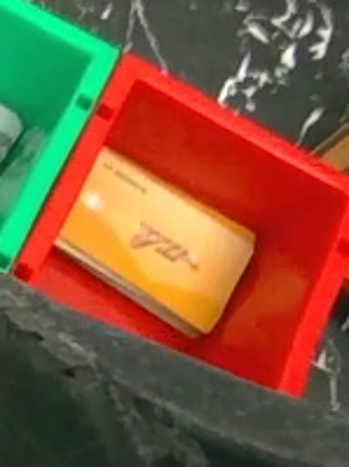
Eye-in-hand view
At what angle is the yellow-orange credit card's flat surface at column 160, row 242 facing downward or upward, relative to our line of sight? 19° upward.
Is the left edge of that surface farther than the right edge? Nope.
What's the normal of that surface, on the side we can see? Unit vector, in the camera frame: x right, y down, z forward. (0.46, -0.29, -0.84)
